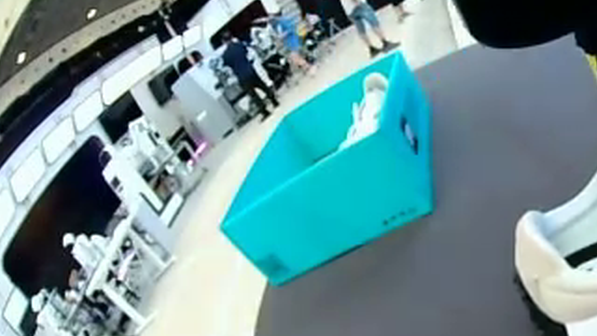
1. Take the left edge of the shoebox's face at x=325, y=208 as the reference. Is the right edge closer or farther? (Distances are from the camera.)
closer
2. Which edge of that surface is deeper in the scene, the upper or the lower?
the lower edge
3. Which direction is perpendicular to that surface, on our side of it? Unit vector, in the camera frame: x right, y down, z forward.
(-0.22, 0.55, -0.81)
